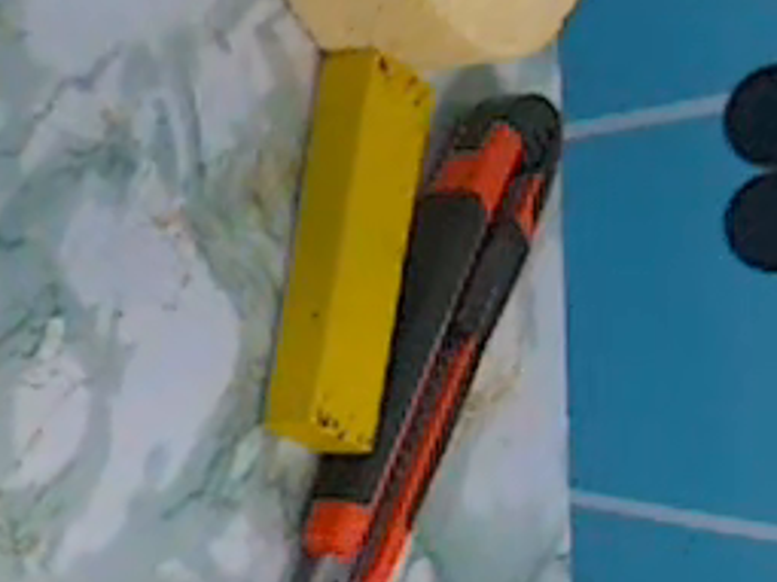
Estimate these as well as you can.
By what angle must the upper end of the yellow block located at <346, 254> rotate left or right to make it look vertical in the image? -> Turn it left by 9°.
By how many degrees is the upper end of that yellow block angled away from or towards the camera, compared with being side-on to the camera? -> Away from the camera by 14°.
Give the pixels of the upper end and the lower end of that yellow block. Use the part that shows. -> <379, 50> and <315, 450>
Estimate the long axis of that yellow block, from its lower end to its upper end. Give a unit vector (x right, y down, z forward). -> x=0.12, y=-0.96, z=0.24
